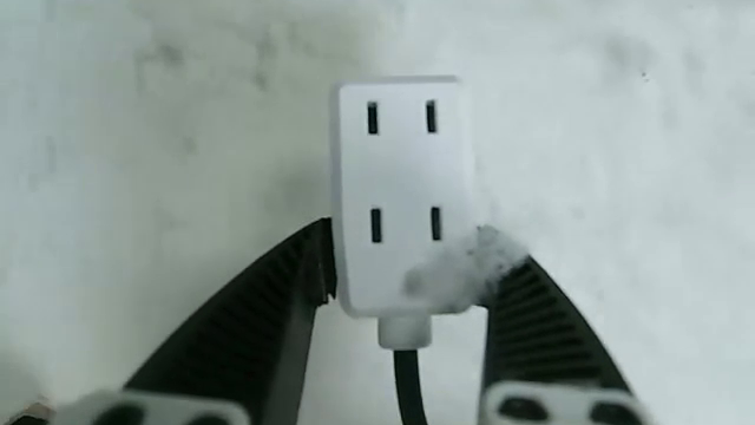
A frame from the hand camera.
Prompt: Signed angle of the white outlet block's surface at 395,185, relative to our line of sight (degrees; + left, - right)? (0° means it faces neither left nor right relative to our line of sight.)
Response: -2

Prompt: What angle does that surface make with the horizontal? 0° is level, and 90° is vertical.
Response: 19°.

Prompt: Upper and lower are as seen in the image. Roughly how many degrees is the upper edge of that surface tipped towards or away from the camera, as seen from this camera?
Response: 4° away from the camera.

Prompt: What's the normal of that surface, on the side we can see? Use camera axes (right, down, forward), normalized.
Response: (0.01, -0.01, -1.00)

